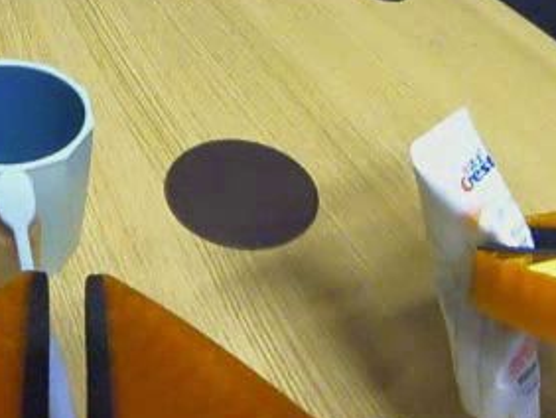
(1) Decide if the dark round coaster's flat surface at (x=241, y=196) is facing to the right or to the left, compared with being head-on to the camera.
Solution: Right
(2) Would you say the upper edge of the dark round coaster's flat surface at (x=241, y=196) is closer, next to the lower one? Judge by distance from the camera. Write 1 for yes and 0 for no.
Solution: 0
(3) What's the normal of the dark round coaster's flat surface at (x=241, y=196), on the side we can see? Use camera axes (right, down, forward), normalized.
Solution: (0.28, -0.61, -0.74)
